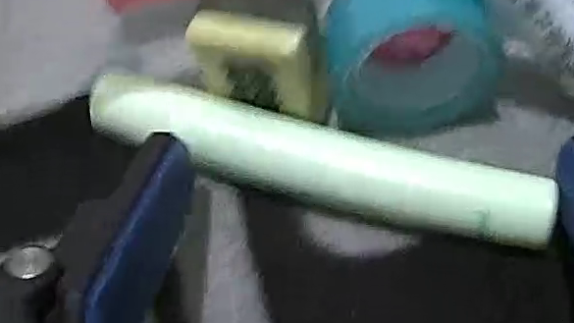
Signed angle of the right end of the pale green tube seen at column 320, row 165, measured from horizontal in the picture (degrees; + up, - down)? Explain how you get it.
Ends: right column 554, row 221; left column 92, row 88
Result: -16
